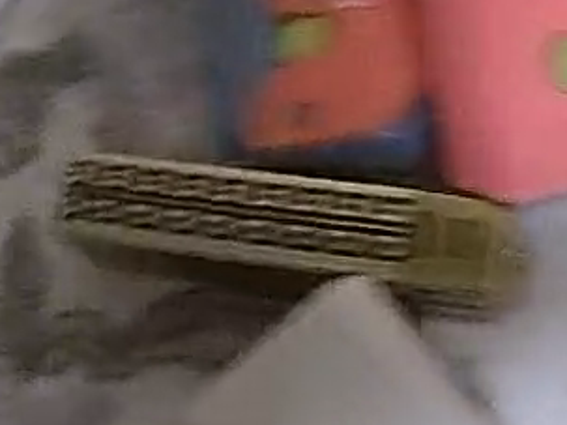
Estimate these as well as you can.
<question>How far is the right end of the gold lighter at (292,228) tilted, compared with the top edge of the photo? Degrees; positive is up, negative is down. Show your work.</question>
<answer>Ends: right (526,260); left (61,192)
Result: -8</answer>
